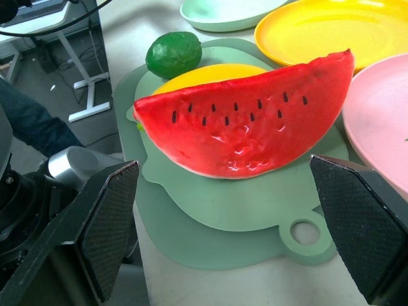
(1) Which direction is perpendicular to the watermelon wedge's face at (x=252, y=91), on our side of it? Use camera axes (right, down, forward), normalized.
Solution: [0.09, 0.41, -0.91]
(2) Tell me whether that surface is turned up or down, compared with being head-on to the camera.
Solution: Down
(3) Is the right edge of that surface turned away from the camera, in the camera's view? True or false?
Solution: True
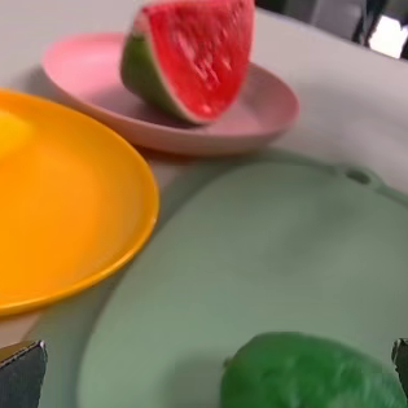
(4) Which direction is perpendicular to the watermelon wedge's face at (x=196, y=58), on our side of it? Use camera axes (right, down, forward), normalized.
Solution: [0.83, 0.15, -0.54]
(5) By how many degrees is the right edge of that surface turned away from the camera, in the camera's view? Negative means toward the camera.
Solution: 55
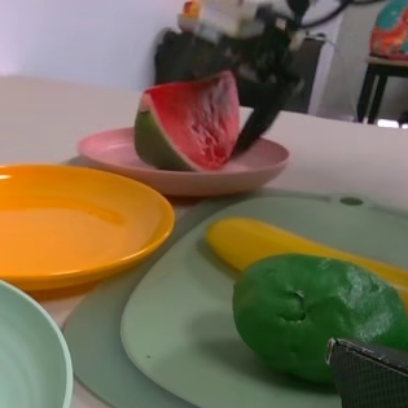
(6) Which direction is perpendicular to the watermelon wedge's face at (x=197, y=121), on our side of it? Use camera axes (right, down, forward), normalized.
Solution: [0.79, -0.06, -0.61]
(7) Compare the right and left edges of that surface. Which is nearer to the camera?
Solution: Left
